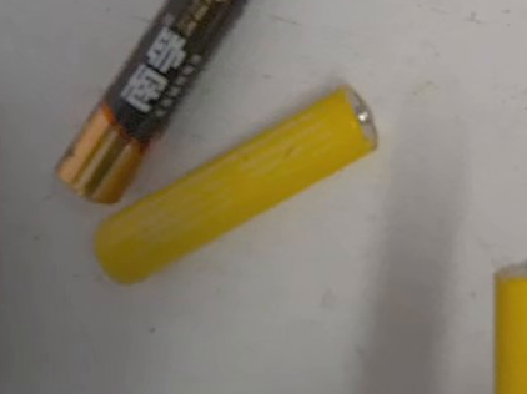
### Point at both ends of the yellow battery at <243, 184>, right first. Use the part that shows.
<369, 112> and <101, 266>

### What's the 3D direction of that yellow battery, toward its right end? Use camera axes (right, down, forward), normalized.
(0.83, -0.44, -0.35)

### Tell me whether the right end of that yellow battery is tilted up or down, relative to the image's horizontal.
Up.

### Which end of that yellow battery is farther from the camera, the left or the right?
Left.

